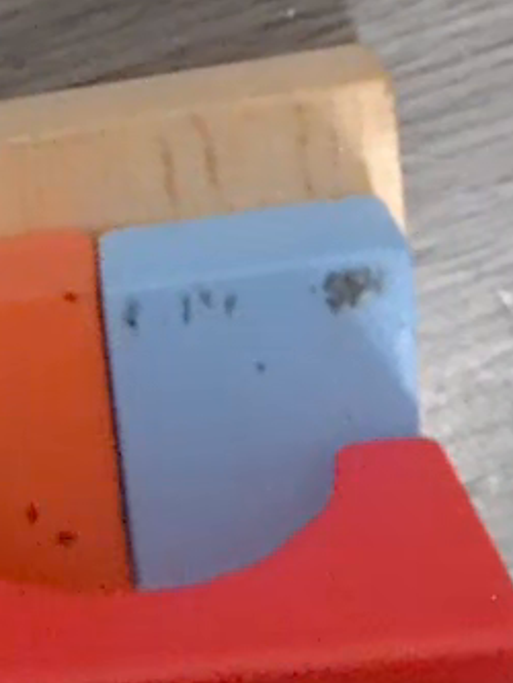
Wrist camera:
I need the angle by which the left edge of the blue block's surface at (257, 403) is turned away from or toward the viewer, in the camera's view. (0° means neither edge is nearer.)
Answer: Toward by 8 degrees.
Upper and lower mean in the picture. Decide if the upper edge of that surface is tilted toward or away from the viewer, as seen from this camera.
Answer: Toward.
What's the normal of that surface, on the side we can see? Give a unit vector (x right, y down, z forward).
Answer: x=0.12, y=0.35, z=-0.93
